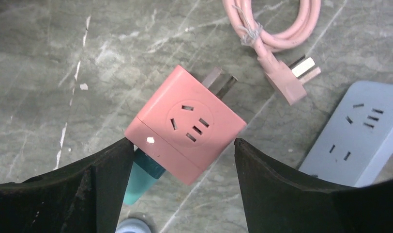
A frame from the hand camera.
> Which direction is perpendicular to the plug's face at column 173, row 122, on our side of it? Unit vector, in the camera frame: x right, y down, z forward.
(0.01, 0.18, -0.98)
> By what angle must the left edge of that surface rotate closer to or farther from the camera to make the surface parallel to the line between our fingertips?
0°
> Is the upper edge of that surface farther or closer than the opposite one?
closer
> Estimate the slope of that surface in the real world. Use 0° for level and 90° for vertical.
3°
